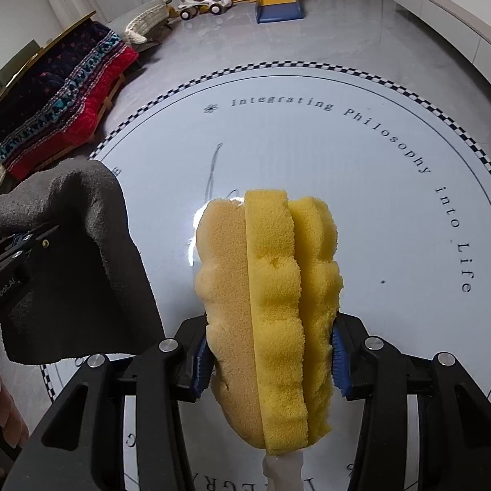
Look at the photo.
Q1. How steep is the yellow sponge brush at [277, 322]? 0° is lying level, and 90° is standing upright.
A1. 10 degrees.

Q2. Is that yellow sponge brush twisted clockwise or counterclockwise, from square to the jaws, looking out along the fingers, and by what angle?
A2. 4 degrees CCW.

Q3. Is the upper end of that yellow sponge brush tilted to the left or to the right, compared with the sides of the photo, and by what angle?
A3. 3 degrees left.

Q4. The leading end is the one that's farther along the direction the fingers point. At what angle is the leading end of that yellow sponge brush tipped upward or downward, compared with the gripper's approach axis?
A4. 62 degrees up.

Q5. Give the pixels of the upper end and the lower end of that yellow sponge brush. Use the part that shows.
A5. [269, 189] and [285, 453]

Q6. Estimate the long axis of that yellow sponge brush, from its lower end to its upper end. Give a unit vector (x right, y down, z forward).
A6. (-0.04, -0.98, 0.19)

